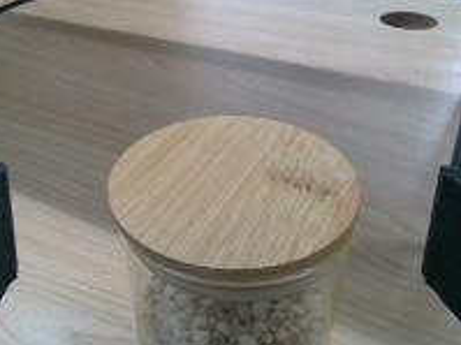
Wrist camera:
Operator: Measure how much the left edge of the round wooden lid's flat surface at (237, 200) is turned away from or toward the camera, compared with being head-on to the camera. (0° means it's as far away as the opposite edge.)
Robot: 3 degrees toward
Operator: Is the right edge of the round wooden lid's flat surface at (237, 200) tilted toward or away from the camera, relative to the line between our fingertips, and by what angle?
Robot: 3 degrees toward
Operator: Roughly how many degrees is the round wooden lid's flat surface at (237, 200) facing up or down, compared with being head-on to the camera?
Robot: 50 degrees up
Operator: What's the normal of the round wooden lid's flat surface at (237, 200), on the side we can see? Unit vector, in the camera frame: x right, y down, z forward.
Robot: x=0.02, y=-0.80, z=-0.59
